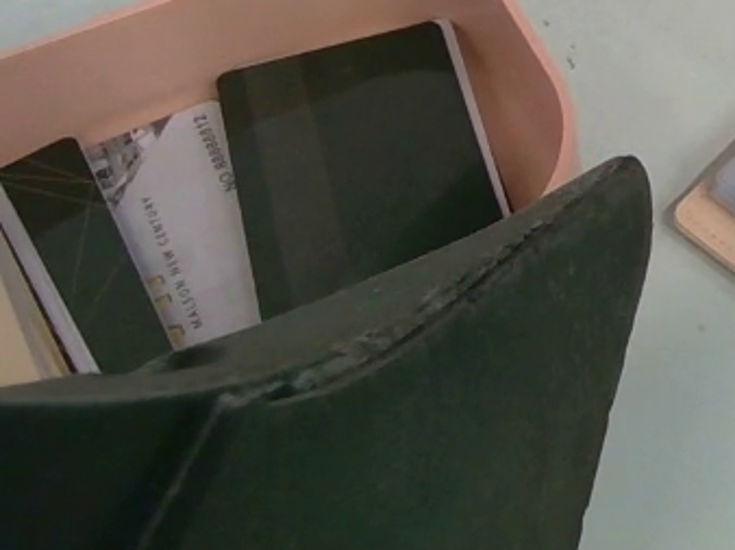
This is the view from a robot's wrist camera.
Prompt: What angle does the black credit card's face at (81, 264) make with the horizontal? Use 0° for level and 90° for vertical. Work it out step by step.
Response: Normal (right, down, forward): x=-0.25, y=-0.40, z=-0.88
Up: x=-0.28, y=-0.36, z=-0.89
Result: 3 degrees

